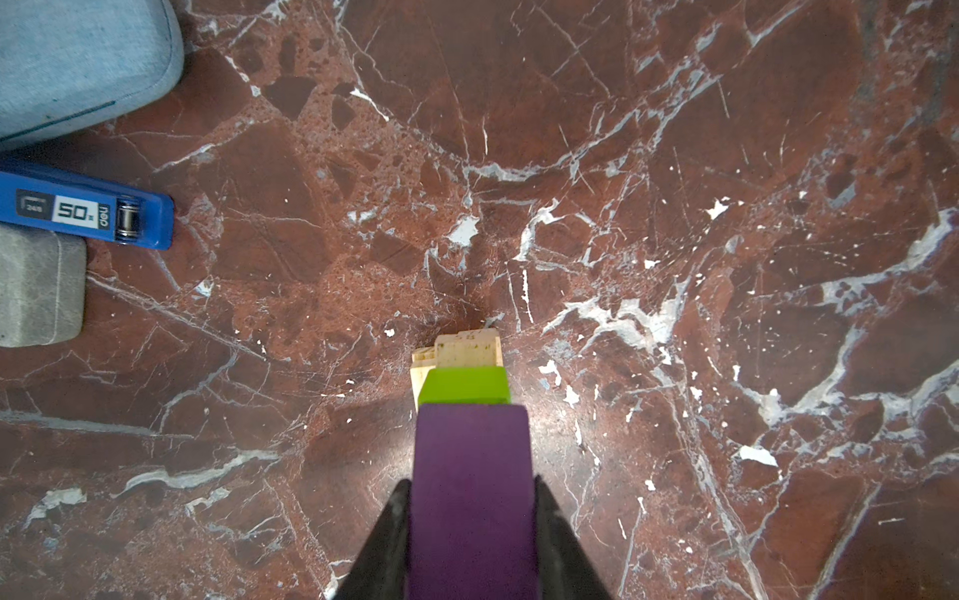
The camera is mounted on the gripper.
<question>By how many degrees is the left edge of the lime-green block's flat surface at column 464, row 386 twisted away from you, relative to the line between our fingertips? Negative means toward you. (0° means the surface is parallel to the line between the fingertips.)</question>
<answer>4</answer>
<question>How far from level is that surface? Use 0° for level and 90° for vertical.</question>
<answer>79 degrees</answer>
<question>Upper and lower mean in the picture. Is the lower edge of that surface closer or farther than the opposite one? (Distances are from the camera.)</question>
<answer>Closer</answer>
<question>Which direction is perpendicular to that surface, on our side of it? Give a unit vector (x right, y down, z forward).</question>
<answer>[-0.06, -0.95, -0.32]</answer>
